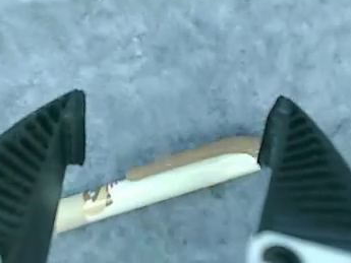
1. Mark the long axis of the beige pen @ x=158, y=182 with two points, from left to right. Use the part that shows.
x=53, y=221 and x=261, y=145
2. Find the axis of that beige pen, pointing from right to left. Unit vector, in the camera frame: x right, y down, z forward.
(-0.92, 0.36, 0.17)
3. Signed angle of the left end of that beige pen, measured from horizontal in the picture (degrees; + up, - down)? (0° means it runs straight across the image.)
-20
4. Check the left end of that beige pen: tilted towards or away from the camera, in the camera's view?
away
